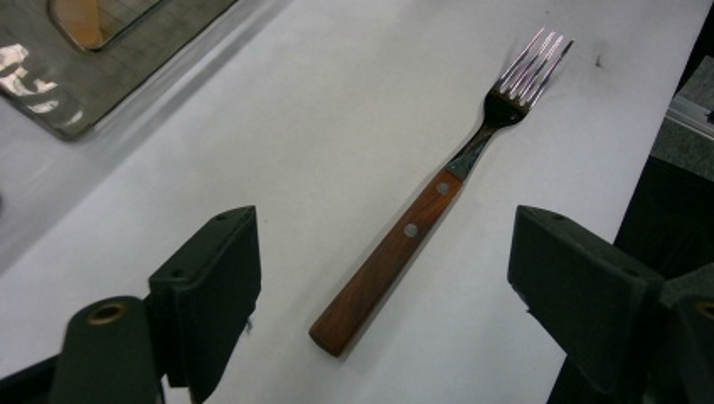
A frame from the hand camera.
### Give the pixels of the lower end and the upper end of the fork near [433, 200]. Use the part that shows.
[322, 348] and [557, 33]

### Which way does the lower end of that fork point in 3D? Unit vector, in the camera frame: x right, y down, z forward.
(-0.60, 0.70, -0.38)

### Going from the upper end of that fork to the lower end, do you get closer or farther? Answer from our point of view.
Closer

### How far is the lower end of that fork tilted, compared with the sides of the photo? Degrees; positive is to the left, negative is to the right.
37

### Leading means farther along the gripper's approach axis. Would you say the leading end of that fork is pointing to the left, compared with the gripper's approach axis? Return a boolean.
False

